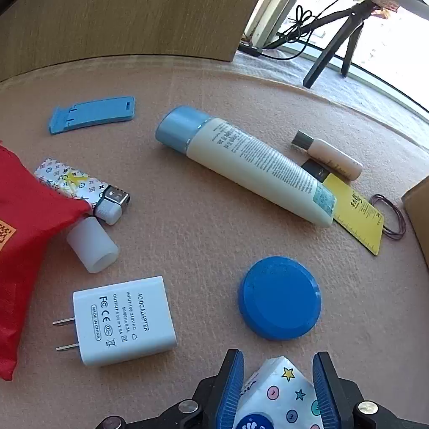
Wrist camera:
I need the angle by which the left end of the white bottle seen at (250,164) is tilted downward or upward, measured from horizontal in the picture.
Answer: 29° up
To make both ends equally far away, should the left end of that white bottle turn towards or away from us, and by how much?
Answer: turn it 3° towards us
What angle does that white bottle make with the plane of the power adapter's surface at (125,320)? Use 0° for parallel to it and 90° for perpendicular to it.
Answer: 1°
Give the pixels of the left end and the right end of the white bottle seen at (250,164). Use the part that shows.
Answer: (161,120) and (336,217)
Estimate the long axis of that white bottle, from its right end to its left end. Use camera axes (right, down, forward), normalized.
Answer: x=-0.88, y=-0.48, z=0.06
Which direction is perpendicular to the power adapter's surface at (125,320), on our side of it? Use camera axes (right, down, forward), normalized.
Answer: x=0.22, y=-0.55, z=-0.81
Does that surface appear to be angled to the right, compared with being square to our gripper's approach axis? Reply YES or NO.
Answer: YES
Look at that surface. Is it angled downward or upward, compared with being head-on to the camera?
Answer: up
